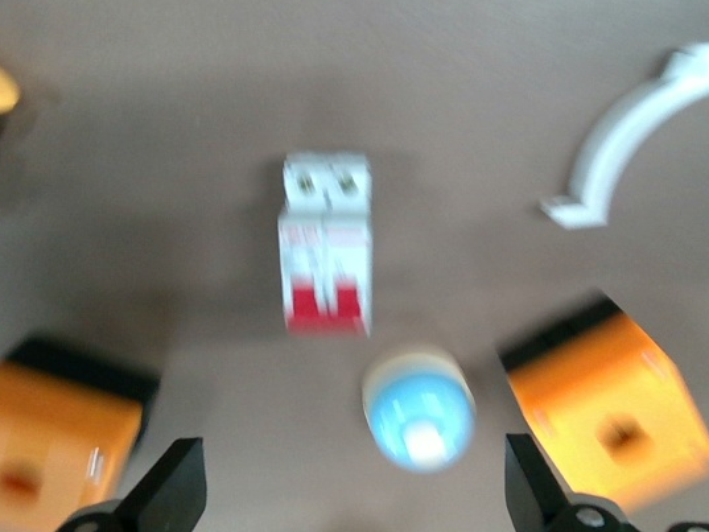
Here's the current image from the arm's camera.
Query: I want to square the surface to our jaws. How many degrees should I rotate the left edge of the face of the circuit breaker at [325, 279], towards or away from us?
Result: turn it away from us by 4°
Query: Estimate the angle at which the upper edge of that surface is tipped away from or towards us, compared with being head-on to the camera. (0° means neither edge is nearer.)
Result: towards us by 16°
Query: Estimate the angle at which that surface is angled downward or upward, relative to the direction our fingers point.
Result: downward by 7°
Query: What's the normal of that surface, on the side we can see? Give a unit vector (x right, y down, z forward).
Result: x=0.02, y=0.25, z=-0.97
